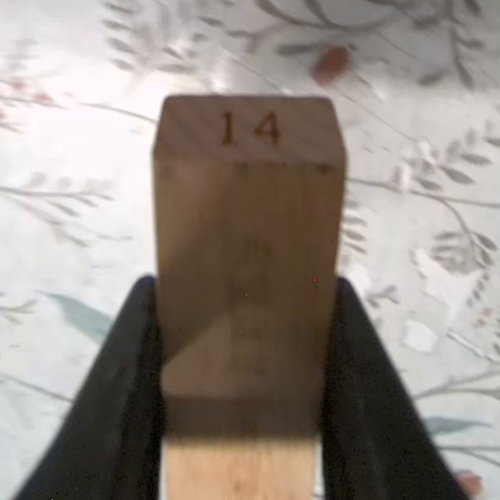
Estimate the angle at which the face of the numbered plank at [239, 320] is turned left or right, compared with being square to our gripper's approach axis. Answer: 0 degrees
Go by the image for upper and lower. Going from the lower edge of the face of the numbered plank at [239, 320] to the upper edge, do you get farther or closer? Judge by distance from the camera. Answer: closer
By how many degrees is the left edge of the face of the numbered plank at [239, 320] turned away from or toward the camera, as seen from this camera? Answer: 0 degrees
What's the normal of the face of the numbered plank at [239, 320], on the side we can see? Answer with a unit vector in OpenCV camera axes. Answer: x=0.01, y=0.71, z=-0.70
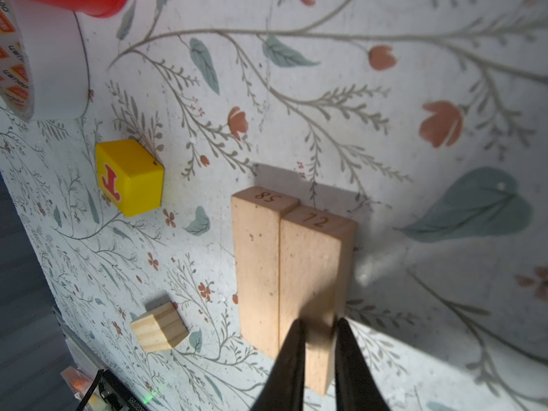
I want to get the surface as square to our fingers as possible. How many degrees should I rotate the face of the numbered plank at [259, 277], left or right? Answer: turn it right by 29 degrees
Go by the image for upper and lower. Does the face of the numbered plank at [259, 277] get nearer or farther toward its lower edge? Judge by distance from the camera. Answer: farther
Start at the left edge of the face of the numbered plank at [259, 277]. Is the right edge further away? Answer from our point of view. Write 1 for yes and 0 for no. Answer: 0
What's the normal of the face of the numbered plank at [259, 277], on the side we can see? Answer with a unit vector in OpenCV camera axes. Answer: x=-0.63, y=0.31, z=-0.71
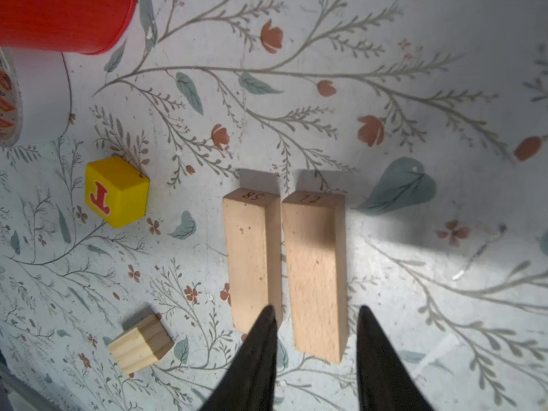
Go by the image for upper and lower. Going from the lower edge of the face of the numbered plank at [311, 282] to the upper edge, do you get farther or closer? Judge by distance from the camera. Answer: closer
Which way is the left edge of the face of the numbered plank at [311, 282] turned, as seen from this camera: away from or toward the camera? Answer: away from the camera
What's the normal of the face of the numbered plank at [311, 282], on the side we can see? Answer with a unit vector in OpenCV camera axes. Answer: x=-0.49, y=0.37, z=-0.79
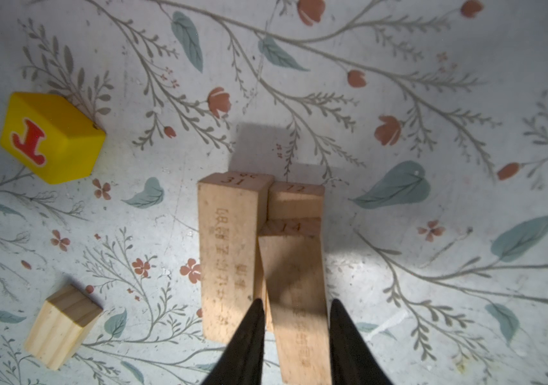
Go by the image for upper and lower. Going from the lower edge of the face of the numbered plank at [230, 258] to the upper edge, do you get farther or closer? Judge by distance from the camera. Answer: closer
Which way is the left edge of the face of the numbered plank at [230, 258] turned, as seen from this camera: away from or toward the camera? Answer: away from the camera
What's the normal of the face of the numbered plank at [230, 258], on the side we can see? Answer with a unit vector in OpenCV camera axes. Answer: x=-0.26, y=0.31, z=-0.92
